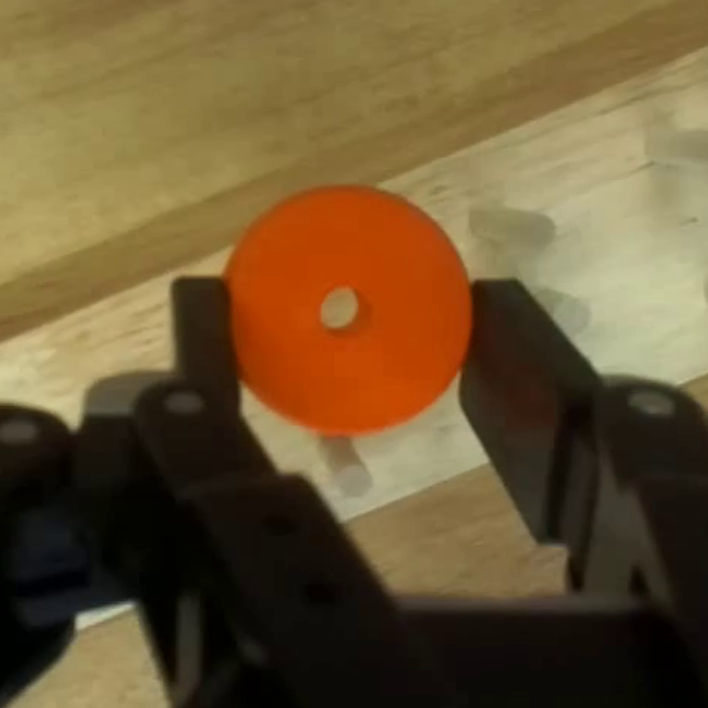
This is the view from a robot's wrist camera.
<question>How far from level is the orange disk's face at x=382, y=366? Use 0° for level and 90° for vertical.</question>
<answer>8°.</answer>
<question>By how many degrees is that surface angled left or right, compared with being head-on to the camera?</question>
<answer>7° right.</answer>
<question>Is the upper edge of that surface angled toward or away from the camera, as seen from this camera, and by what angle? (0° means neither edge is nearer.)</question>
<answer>4° toward the camera.</answer>
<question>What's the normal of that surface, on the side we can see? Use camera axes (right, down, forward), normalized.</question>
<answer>x=0.11, y=0.07, z=-0.99</answer>
